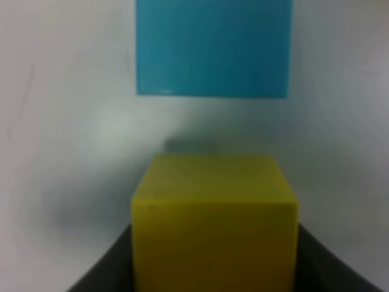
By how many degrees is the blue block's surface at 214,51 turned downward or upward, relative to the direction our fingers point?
upward by 18°
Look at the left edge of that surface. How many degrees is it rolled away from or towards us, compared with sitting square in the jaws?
away from us by 4°
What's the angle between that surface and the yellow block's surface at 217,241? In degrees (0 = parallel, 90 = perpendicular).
9°
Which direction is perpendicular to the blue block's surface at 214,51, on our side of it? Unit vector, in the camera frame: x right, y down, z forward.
x=-0.03, y=0.08, z=-1.00
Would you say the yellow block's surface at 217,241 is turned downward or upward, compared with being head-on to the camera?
downward
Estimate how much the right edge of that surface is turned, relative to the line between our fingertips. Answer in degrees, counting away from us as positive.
-4
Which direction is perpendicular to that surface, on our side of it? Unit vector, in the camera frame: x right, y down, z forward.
x=-0.04, y=0.24, z=-0.97
